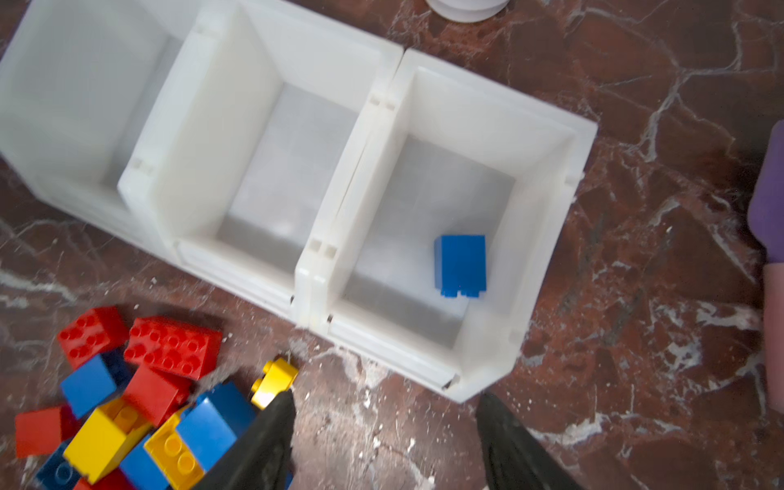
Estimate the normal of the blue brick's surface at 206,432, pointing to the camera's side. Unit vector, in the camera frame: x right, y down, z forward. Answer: x=-0.03, y=-0.07, z=-1.00
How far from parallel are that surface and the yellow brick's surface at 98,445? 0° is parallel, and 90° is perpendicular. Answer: 3°
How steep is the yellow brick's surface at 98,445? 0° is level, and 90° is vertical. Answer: 1°
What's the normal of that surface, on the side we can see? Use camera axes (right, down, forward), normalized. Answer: x=0.00, y=-0.10, z=-0.99
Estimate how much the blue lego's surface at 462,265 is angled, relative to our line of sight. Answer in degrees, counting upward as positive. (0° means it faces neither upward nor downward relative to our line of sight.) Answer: 2
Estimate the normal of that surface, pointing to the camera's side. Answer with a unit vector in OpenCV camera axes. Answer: x=-0.01, y=-0.09, z=-1.00
